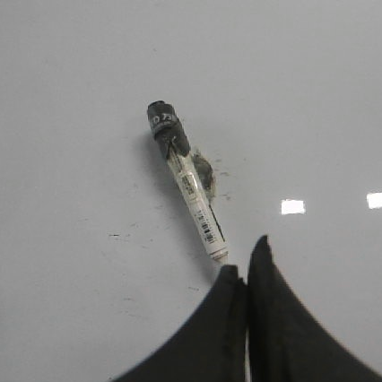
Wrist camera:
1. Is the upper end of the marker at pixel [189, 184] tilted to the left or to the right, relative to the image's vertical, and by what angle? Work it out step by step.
Ends: upper [156, 101]; lower [222, 264]
Result: To the left by 22 degrees.
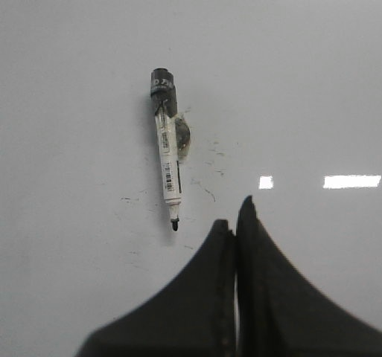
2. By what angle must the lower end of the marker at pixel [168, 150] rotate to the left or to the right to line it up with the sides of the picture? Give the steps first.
Ends: lower [175, 230]; upper [161, 68]
Result: Turn it to the left by 5 degrees.
